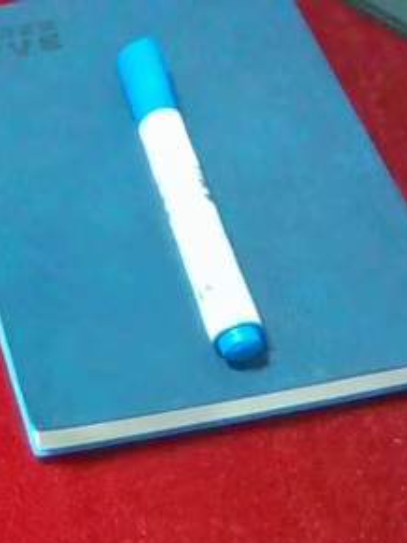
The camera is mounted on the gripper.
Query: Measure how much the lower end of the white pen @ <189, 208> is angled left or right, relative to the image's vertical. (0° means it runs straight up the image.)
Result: 20 degrees right.
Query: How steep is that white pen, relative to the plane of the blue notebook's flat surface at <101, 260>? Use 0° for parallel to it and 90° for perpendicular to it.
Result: 1 degree.
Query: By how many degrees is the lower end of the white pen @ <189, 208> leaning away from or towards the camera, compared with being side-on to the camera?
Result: 37 degrees towards the camera.
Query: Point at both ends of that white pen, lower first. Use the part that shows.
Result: <247, 368> and <129, 44>
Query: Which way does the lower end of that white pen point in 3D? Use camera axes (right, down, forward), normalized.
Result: x=0.29, y=0.78, z=-0.55
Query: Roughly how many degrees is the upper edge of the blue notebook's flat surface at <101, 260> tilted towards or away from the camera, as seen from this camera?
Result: 37 degrees away from the camera.
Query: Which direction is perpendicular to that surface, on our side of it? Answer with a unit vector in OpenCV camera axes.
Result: x=0.18, y=-0.59, z=-0.78
